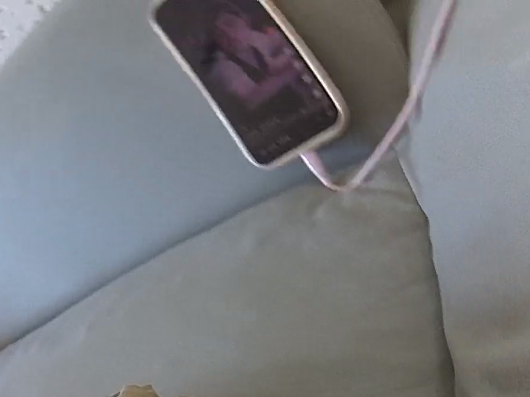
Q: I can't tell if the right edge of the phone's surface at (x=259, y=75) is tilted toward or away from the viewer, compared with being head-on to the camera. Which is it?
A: Toward
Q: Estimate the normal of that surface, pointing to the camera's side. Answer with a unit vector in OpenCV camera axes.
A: x=-0.38, y=0.24, z=-0.89
